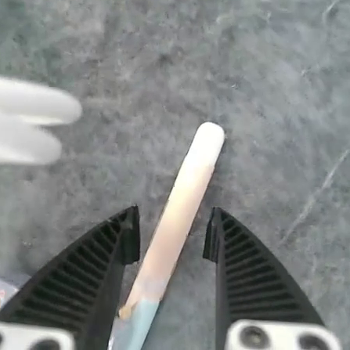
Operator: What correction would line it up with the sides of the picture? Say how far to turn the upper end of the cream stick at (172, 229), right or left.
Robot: turn it 22° left
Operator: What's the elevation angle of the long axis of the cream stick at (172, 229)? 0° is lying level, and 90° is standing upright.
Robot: 3°
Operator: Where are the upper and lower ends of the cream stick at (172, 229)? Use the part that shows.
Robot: (215, 124) and (124, 349)
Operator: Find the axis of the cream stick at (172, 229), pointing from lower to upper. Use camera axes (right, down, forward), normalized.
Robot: (0.38, -0.93, -0.01)
